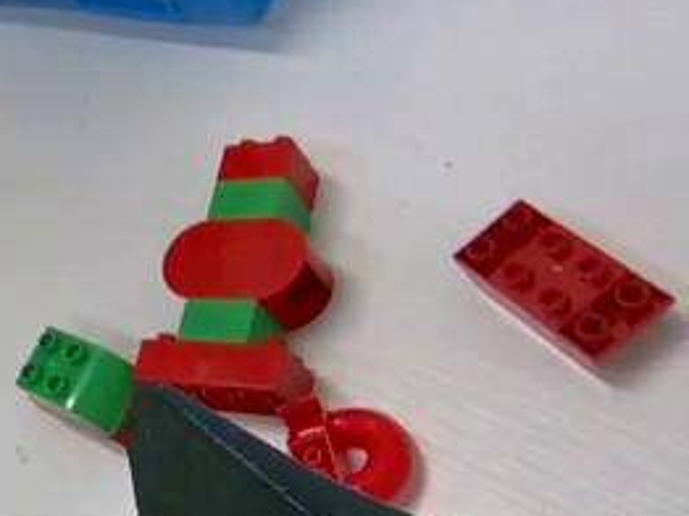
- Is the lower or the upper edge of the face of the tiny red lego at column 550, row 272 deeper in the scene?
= Upper
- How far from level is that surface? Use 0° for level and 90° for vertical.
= 2 deg
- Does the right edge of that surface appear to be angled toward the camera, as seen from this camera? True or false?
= True
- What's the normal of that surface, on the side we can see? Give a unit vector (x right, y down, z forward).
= (-0.35, -0.44, -0.83)
